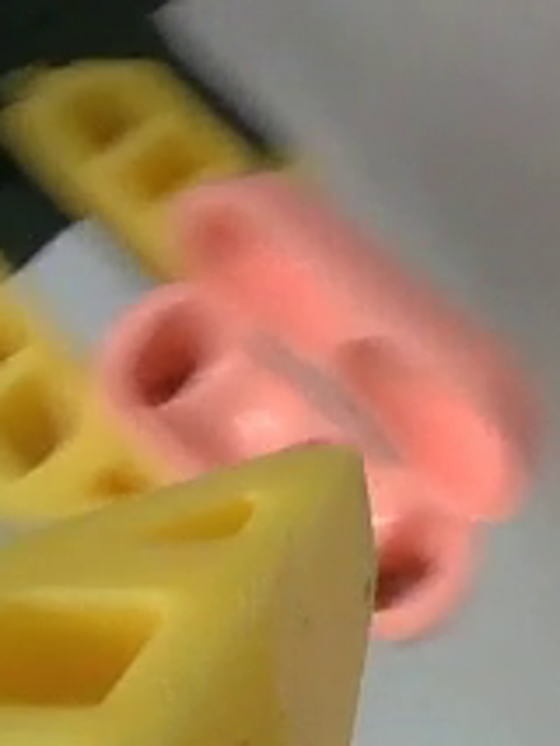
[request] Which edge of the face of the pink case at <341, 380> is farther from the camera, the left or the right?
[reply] Left
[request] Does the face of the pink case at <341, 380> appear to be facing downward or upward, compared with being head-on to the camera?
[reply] Down
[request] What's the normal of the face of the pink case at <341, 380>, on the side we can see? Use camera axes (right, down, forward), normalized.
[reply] x=-0.65, y=0.41, z=-0.64
